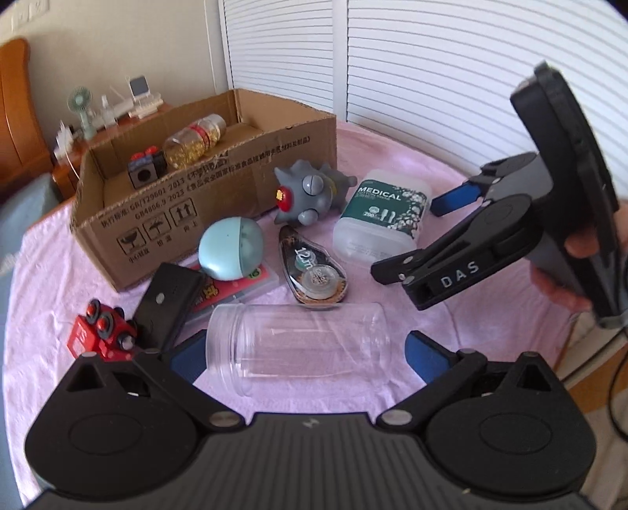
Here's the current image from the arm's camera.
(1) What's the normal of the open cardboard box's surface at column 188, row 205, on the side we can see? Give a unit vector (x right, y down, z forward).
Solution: [0.62, 0.54, -0.57]
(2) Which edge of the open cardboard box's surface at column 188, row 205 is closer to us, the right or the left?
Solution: the left edge
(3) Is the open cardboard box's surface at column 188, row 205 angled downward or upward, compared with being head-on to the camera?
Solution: downward
